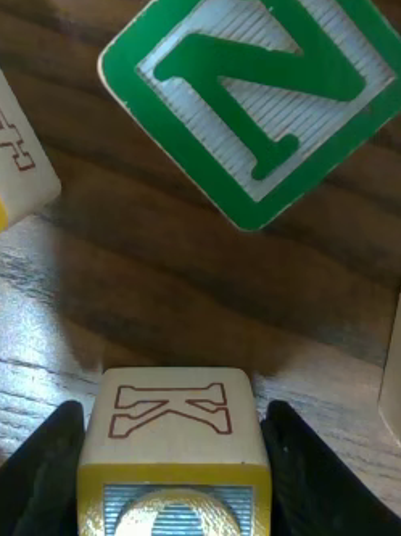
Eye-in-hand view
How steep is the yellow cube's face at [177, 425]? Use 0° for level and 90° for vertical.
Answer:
89 degrees
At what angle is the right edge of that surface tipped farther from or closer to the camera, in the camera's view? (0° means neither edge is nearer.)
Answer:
1 degree closer to the camera
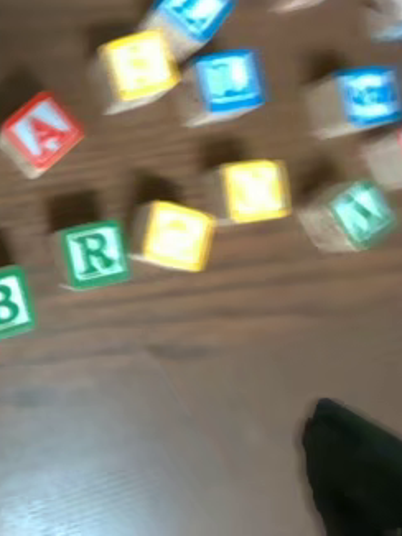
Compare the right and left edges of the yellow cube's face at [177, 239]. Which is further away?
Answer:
the right edge
